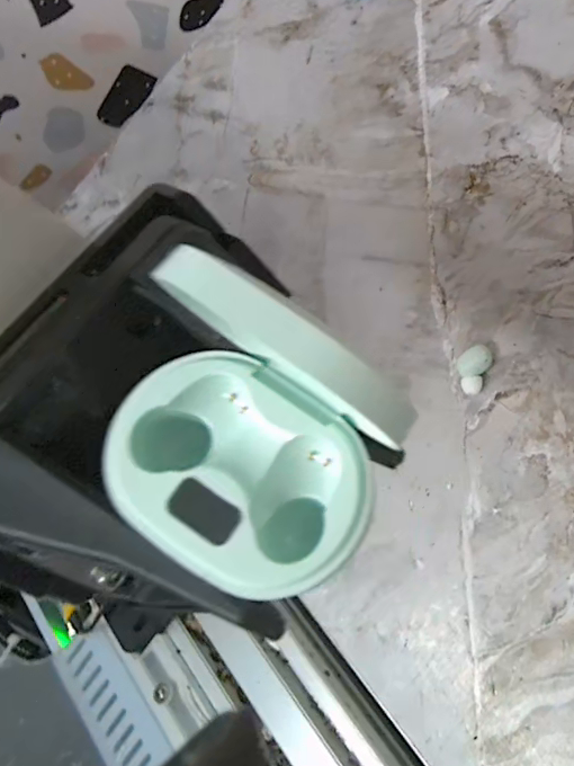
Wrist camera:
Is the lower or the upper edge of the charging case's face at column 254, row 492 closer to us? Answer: the lower edge
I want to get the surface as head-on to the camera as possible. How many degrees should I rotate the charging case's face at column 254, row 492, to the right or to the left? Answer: turn it to the right by 16 degrees
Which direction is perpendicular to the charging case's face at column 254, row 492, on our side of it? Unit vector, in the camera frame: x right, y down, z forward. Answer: (-0.24, -0.34, -0.91)
